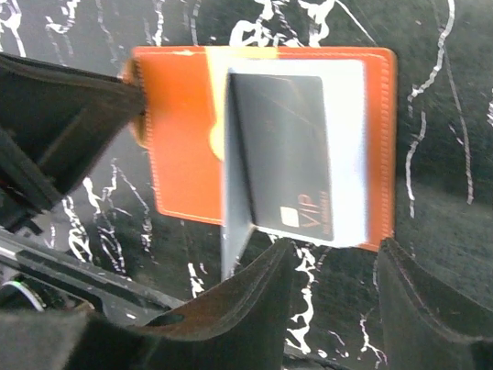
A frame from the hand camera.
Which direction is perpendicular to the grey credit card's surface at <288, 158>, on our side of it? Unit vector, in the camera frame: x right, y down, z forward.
x=-0.63, y=0.39, z=-0.67
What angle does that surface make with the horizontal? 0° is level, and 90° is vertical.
4°
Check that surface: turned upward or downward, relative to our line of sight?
downward
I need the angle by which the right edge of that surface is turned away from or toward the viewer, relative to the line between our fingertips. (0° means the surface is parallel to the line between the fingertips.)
28° toward the viewer
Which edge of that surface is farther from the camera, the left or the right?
the left edge
